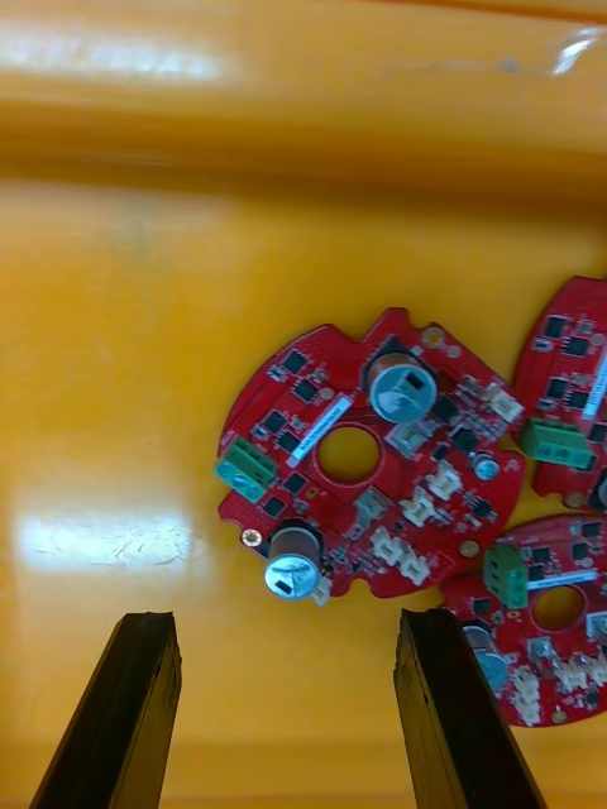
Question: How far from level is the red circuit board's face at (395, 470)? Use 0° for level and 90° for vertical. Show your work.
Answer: Normal (right, down, forward): [-0.04, 0.32, -0.95]
Up: [0.07, 0.41, -0.91]
Result: 9 deg.

